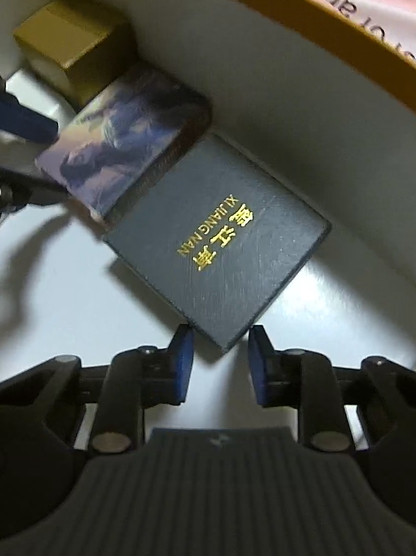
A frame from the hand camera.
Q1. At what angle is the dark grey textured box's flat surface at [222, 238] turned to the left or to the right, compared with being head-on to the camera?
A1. To the left by 2 degrees

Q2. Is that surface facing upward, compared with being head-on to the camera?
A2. Yes

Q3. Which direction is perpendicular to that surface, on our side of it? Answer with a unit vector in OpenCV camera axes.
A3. x=-0.08, y=-0.22, z=-0.97

